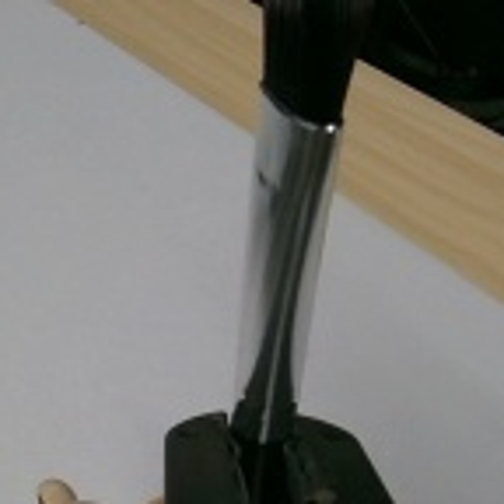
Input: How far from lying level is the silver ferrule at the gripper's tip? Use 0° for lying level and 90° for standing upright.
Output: 67°.
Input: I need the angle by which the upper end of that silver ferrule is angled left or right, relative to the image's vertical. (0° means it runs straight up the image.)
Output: Right by 7°.
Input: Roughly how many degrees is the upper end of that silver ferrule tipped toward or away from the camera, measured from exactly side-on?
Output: Toward by 29°.
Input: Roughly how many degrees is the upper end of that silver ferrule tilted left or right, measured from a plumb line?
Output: Right by 9°.
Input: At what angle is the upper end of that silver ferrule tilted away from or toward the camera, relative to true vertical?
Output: Away by 21°.
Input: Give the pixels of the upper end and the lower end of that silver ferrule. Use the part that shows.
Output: [304, 98] and [264, 443]
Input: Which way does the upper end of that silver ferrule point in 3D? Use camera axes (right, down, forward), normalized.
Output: (0.07, -0.90, -0.44)
